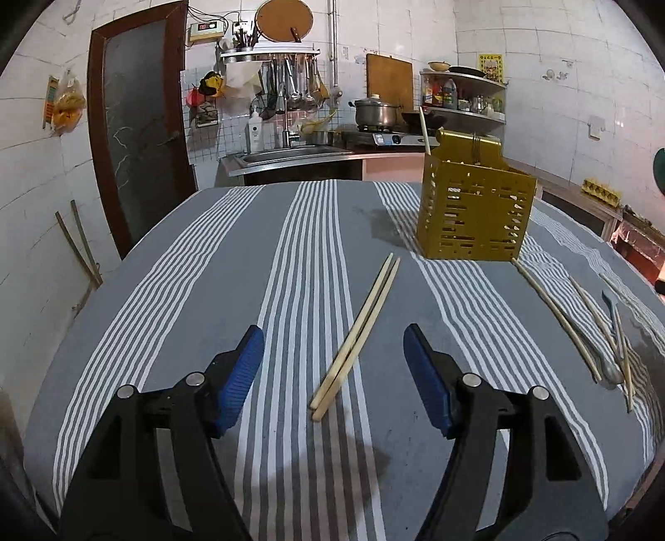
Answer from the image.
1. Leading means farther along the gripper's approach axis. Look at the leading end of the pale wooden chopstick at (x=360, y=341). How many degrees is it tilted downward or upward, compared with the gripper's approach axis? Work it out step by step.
Ends: upper (x=400, y=258); lower (x=315, y=422)
Axis, lower to upper (right, down, forward): [0.43, -0.50, 0.76]
Fingers: [-0.01, -0.28, 0.96]
Result: 17 degrees upward
